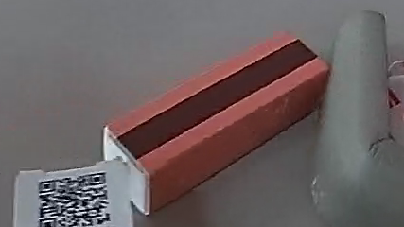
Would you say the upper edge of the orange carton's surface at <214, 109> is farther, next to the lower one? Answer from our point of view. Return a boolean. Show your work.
Normal (right, down, forward): (0.15, -0.61, -0.78)
Result: true

